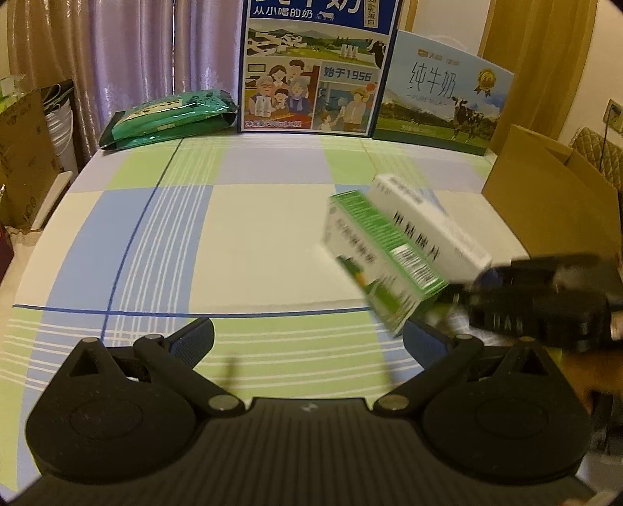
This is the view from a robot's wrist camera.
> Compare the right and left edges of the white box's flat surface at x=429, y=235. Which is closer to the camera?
right
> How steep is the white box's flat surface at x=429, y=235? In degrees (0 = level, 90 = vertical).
74 deg
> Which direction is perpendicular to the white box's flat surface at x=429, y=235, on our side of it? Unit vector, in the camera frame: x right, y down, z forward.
[-0.78, 0.10, -0.62]
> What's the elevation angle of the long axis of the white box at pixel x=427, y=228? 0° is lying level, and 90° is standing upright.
1 deg
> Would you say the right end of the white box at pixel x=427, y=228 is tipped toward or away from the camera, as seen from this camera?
toward
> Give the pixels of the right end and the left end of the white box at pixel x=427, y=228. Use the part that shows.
x=478, y=278 and x=372, y=180
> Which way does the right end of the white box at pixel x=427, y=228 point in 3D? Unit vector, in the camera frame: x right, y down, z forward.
[0.53, 0.67, -0.53]
